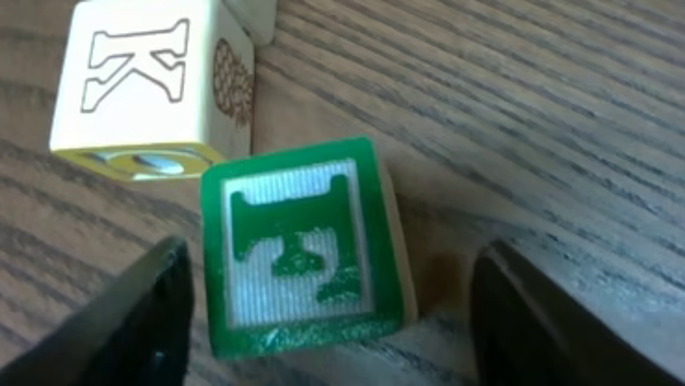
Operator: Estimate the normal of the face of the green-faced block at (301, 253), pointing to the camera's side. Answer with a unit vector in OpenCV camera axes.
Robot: (-0.17, -0.17, -0.97)
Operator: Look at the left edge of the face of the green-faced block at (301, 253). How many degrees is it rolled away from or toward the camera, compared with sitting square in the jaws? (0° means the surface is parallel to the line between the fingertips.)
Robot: away by 11 degrees
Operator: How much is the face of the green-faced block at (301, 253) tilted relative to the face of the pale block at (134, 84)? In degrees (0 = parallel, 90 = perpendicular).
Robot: 1 degree
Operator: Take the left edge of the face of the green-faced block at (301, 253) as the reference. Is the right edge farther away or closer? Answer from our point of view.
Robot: closer
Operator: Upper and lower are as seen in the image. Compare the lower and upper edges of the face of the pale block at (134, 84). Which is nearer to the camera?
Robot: lower
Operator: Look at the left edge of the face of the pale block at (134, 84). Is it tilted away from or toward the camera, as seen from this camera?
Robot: away
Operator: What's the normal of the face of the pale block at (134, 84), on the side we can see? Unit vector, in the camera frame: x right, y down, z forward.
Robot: (-0.16, -0.20, -0.97)
